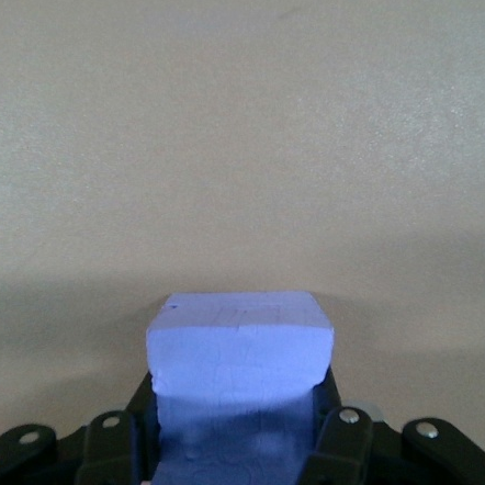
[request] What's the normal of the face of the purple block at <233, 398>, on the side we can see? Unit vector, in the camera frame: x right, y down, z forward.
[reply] x=0.00, y=0.09, z=-1.00
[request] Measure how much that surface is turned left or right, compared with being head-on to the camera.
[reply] 1 deg left
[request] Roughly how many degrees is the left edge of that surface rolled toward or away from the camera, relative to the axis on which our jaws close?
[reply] 3 deg toward the camera
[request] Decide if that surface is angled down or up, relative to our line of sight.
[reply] down
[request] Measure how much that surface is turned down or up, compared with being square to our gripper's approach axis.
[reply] 4 deg up
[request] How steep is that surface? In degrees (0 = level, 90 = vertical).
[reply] 3 deg
